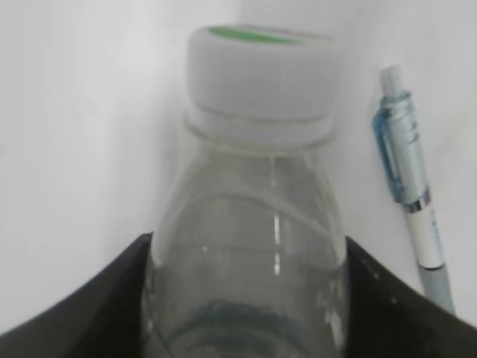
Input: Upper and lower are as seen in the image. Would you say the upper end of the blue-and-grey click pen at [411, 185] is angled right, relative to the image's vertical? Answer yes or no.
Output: No
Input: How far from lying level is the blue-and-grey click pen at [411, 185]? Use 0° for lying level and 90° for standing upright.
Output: 1°
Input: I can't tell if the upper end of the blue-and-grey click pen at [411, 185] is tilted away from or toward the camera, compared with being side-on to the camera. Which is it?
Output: Toward
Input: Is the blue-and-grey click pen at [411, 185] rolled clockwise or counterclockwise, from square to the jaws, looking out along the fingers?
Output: Counterclockwise
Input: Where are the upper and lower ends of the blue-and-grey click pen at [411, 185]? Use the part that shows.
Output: [382, 69] and [443, 313]
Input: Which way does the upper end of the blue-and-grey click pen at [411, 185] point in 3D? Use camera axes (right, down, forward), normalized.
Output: x=-0.36, y=-0.86, z=-0.37
